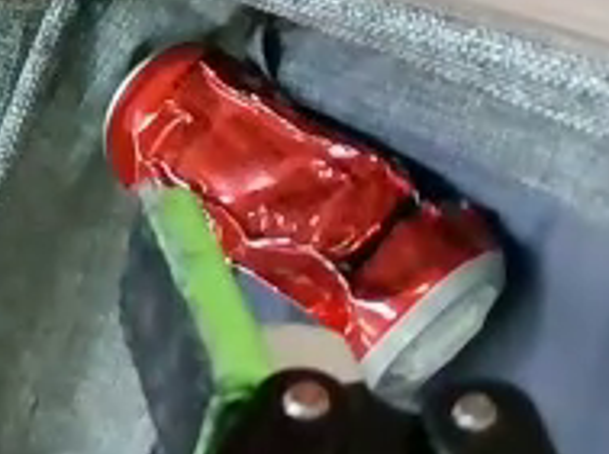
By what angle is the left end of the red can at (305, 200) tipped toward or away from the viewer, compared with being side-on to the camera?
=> Away from the viewer by 31 degrees.
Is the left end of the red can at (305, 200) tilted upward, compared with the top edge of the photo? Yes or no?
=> Yes.
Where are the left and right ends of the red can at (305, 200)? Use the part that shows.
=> (132, 70) and (476, 331)
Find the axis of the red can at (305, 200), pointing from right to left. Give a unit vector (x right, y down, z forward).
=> [-0.69, -0.53, 0.49]
